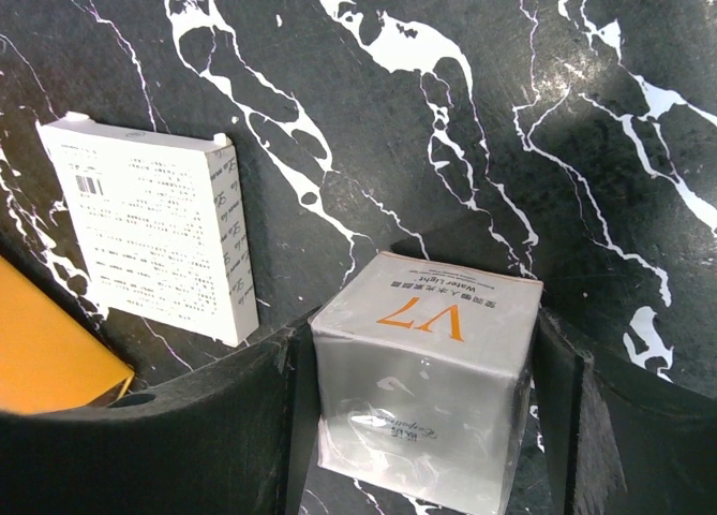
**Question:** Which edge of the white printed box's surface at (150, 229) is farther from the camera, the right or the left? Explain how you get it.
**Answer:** Normal (right, down, forward): [-0.48, 0.39, -0.78]
Result: left

